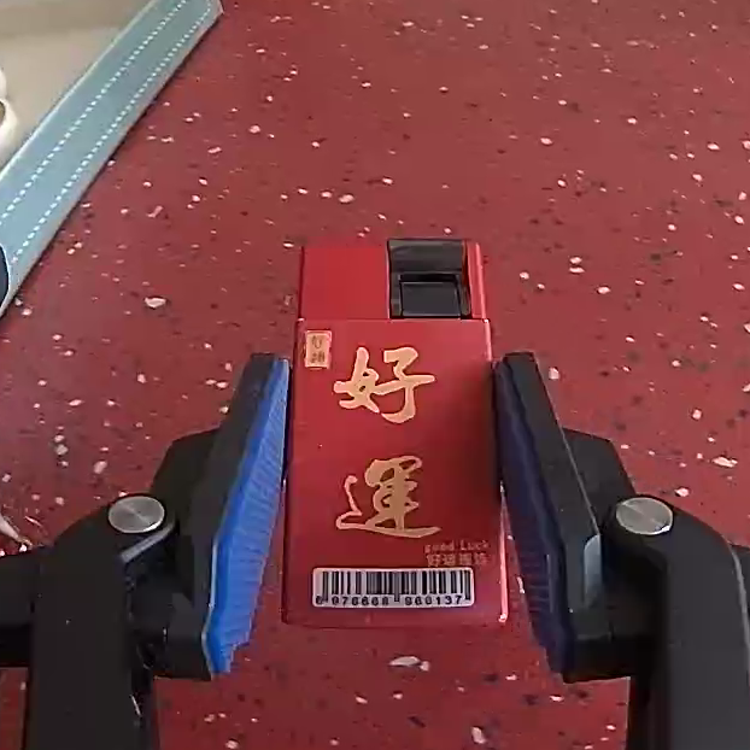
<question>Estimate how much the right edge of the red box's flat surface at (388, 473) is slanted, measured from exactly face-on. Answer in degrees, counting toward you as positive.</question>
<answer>0</answer>
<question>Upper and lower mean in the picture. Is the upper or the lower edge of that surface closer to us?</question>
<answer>Lower.</answer>
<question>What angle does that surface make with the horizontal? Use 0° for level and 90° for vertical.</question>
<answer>16°.</answer>
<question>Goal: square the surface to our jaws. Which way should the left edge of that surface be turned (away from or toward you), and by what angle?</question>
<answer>0°.</answer>
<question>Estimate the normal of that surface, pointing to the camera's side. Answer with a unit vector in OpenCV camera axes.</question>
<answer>x=-0.02, y=-0.37, z=-0.93</answer>
